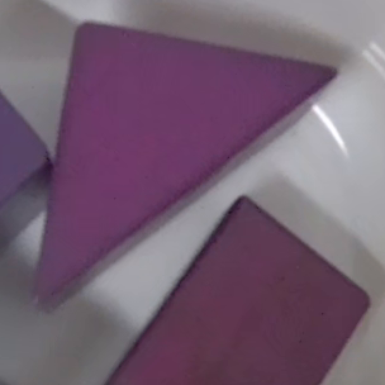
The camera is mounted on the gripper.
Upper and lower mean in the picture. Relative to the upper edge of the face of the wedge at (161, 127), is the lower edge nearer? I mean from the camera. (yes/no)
Yes.
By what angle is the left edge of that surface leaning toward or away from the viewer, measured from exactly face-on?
Toward by 2 degrees.
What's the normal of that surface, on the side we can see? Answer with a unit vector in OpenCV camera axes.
x=0.07, y=-0.17, z=-0.98
